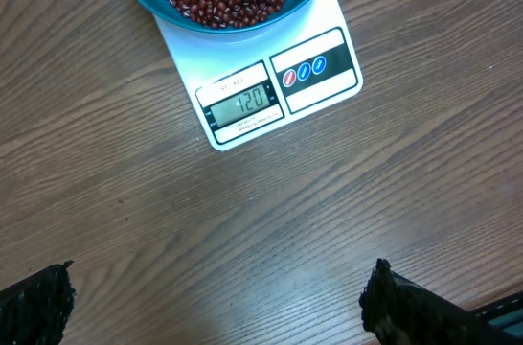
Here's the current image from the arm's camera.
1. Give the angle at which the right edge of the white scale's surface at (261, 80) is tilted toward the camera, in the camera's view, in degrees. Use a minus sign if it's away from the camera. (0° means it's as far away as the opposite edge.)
-6
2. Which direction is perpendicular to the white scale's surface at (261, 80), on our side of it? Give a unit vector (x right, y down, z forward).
[0.11, 0.22, -0.97]
